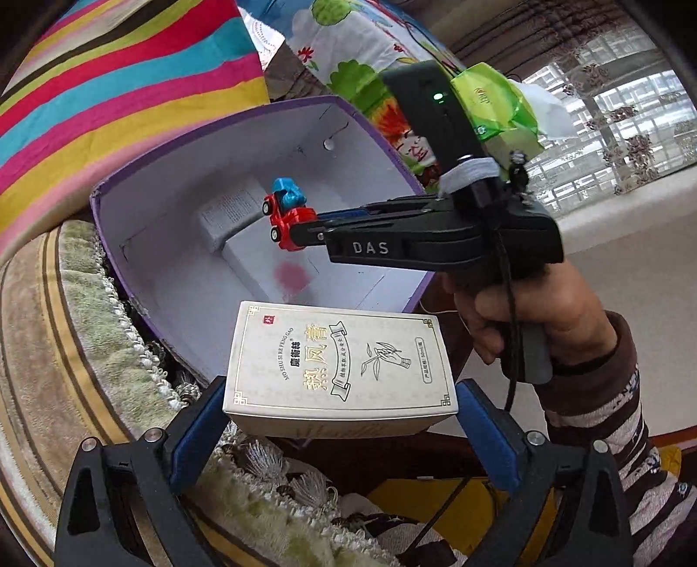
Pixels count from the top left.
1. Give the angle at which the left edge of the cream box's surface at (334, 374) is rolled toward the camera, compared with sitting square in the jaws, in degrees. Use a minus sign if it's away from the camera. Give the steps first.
Normal (right, down, forward): [0.17, -0.63, -0.76]
Line between the fingertips: [1.00, 0.01, 0.03]
Result: 8
